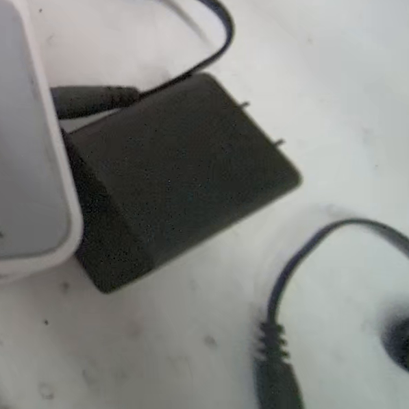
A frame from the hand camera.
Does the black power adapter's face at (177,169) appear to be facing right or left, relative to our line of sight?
right

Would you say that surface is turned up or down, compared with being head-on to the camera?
up

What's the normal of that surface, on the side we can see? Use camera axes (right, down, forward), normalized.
x=0.58, y=-0.34, z=-0.74

